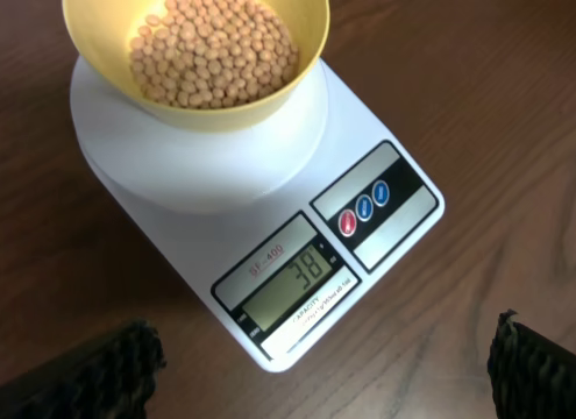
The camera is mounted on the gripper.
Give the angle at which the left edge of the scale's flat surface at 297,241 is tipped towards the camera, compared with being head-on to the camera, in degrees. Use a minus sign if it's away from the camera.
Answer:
10
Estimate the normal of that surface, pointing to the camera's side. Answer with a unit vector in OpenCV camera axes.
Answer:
[0.14, -0.18, -0.97]
